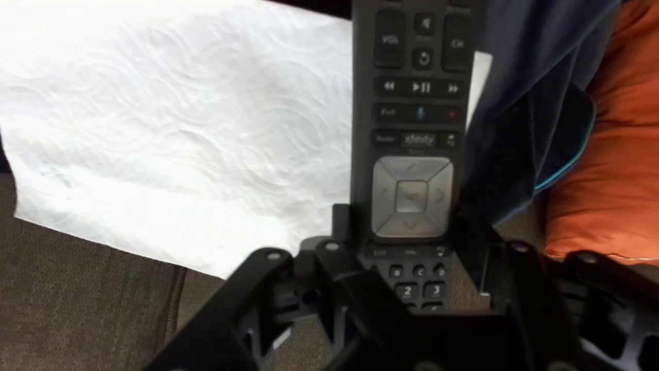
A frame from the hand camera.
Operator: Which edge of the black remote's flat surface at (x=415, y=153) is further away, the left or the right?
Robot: The right edge
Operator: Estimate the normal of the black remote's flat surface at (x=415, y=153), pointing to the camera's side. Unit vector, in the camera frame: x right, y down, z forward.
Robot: (0.10, 0.19, -0.98)
